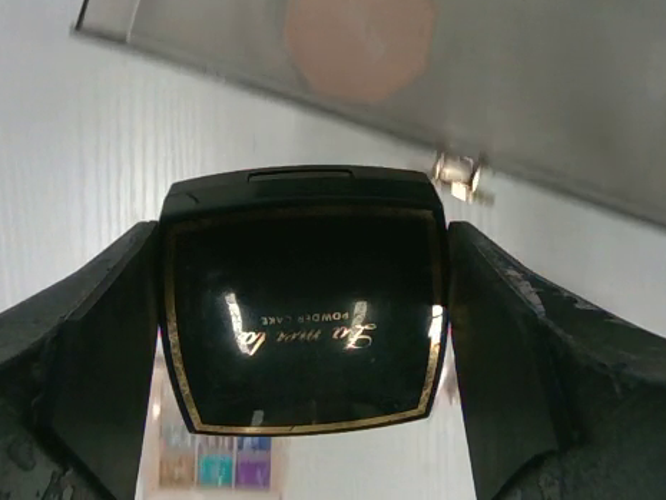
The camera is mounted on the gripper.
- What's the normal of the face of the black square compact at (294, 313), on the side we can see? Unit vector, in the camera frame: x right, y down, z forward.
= x=0.09, y=0.27, z=-0.96
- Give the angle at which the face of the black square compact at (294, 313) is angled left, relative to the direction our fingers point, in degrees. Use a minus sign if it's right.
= -4
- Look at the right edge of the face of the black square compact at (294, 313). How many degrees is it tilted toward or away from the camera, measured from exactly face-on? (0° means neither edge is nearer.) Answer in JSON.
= {"direction": "away", "degrees": 2}
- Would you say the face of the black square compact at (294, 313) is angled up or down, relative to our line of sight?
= Down
